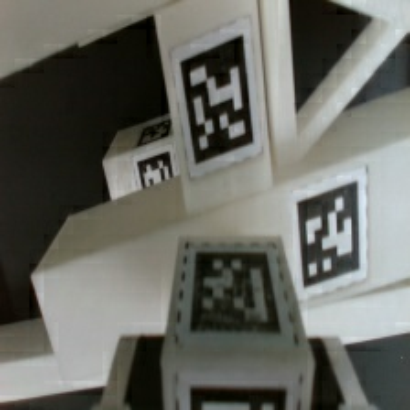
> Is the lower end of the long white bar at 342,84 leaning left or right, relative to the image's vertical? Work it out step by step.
Ends: lower 294,142; upper 397,15
Result: left
